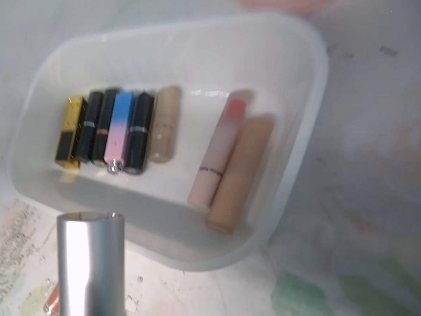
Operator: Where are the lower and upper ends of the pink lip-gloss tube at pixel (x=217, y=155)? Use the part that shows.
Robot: (x=196, y=208) and (x=241, y=94)
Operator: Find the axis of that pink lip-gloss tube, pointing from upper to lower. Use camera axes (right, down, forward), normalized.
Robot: x=-0.31, y=0.90, z=-0.32
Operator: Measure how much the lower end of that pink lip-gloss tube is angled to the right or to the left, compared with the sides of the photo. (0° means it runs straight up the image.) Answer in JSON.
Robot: {"direction": "left", "degrees": 21}
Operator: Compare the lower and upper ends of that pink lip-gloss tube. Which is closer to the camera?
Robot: Lower
